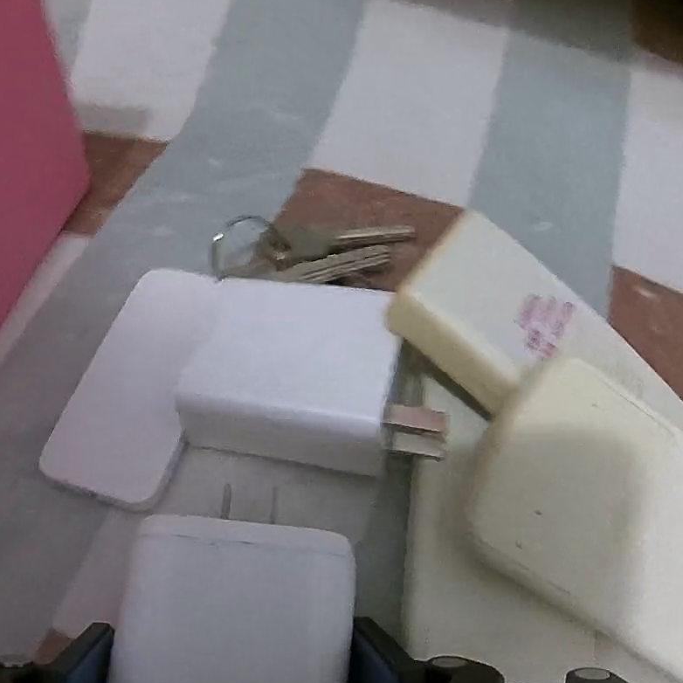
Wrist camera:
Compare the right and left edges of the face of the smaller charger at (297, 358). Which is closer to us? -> Right
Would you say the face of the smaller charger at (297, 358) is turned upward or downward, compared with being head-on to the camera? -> Up
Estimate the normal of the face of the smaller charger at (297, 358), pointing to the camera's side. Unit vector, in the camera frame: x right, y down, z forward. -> (-0.12, -0.59, -0.80)
